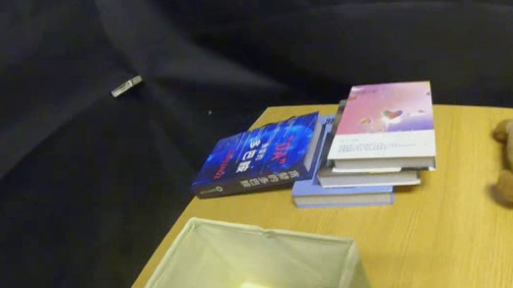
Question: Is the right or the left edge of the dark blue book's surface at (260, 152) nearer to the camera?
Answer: Right.

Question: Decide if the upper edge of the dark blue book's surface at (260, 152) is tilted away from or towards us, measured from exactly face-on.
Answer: Away.

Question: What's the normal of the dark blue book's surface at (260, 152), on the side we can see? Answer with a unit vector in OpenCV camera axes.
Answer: x=-0.51, y=-0.71, z=-0.49

